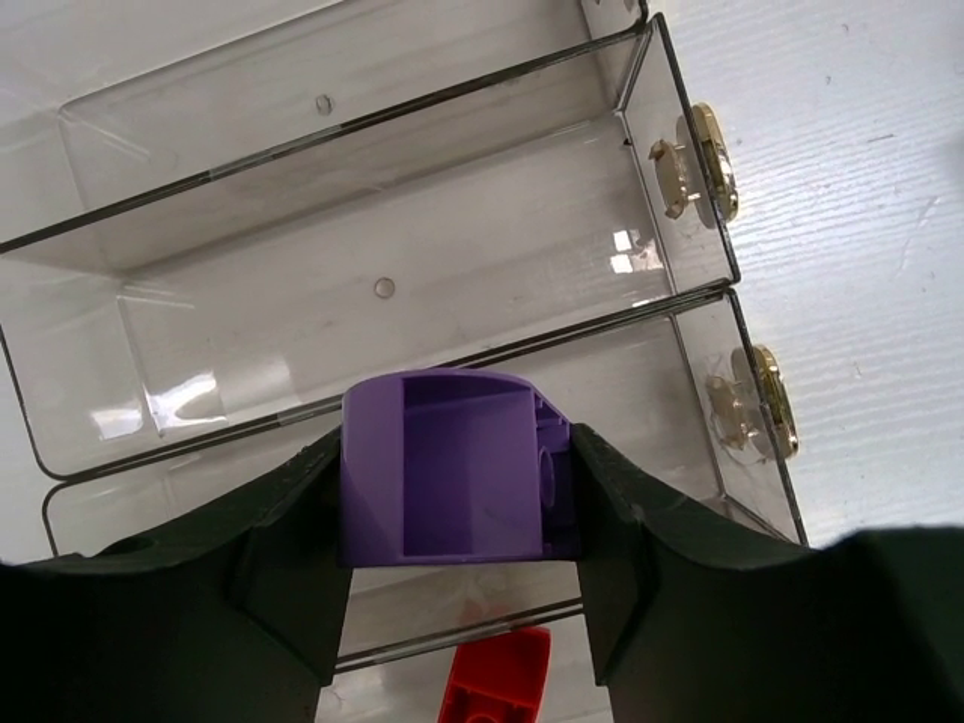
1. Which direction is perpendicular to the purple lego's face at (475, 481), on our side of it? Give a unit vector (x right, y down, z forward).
[-0.10, -0.27, -0.96]
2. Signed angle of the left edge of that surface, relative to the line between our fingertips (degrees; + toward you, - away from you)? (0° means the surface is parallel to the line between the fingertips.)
-5
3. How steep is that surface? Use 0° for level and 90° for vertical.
17 deg
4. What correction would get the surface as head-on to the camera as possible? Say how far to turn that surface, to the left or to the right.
turn it right by 6 deg
